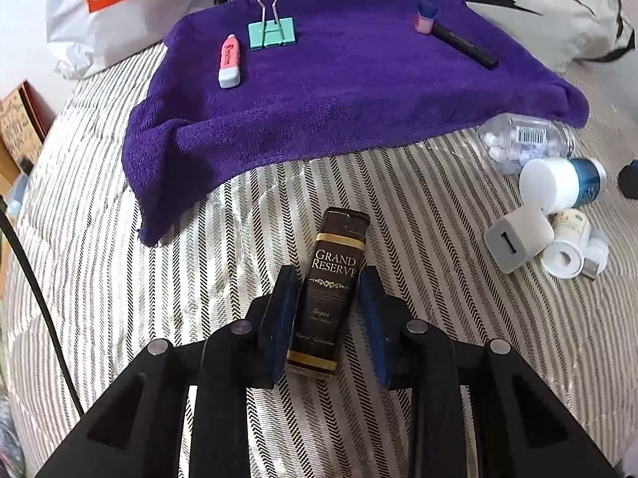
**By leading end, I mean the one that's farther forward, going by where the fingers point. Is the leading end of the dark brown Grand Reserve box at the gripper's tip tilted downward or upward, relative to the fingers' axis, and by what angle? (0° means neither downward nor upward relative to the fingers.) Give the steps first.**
Ends: upper <348, 209>; lower <308, 371>
Axis, lower to upper (right, down, forward): x=0.25, y=-0.89, z=0.37
Fingers: x=0.02, y=-0.38, z=0.92
Result: 44 degrees up.

